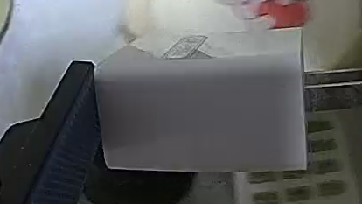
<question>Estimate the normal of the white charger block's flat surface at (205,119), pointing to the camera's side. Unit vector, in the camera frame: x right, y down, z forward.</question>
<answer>(-0.22, 0.41, -0.88)</answer>
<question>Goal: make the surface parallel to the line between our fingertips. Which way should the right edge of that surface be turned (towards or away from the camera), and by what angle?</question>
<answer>turn it 8° away from the camera</answer>
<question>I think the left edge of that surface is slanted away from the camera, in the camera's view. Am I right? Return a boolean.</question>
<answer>true</answer>
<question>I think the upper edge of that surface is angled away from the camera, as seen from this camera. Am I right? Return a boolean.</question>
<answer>false</answer>
